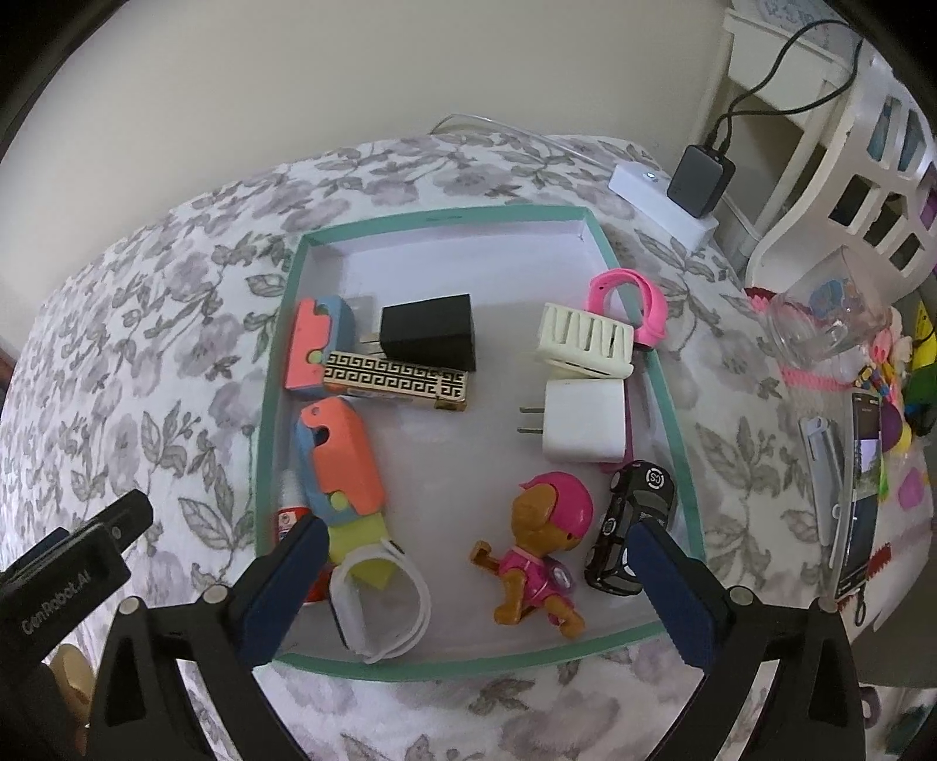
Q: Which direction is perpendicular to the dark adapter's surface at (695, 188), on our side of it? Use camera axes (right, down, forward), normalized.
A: [-0.74, 0.59, -0.31]
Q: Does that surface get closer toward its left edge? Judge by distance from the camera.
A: No.
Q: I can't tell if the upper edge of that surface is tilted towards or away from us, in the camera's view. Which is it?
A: Towards us.
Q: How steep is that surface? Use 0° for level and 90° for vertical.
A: 89°.
